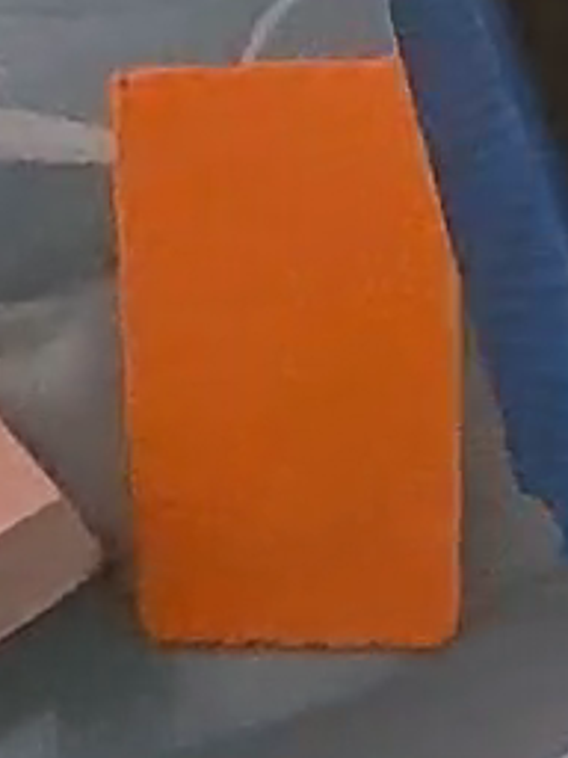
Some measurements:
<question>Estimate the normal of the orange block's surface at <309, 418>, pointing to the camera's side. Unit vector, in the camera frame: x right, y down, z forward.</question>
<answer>(-0.03, 0.38, -0.92)</answer>
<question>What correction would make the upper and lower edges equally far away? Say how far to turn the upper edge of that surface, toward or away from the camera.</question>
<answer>Turn it away from the camera by 24 degrees.</answer>
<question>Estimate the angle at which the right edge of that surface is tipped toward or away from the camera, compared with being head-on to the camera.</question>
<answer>Toward the camera by 1 degree.</answer>
